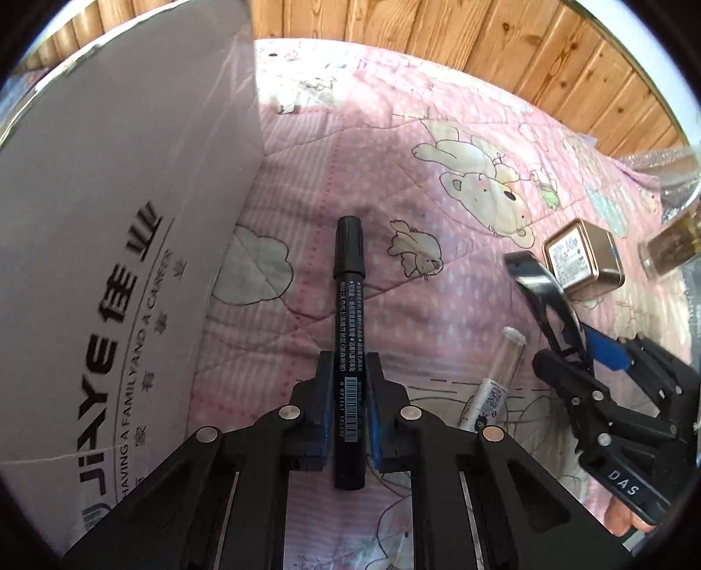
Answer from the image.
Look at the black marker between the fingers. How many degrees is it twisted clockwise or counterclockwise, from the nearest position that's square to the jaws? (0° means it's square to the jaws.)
clockwise by 1 degree

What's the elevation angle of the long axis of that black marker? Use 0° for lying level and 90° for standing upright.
1 degree

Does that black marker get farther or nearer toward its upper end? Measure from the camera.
farther

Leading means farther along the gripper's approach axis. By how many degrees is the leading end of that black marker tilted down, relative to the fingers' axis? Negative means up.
-54

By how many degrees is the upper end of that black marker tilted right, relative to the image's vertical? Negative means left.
0

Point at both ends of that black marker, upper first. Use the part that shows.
(350, 216) and (348, 489)

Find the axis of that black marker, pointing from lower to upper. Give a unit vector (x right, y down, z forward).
[0.00, -0.93, 0.37]

